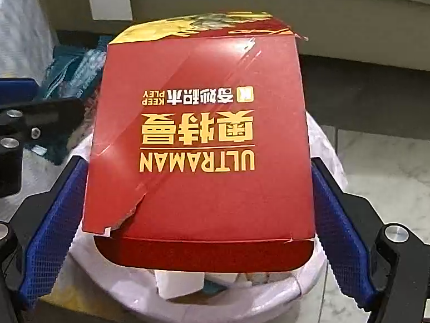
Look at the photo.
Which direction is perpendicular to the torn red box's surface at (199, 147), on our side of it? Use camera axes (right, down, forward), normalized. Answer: (-0.09, -0.24, -0.97)
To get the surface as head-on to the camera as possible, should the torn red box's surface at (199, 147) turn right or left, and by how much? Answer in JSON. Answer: {"turn": "right", "degrees": 8}
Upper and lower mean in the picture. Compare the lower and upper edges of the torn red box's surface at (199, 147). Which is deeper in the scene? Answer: upper
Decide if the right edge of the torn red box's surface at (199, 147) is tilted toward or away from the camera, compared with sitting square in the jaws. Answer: toward
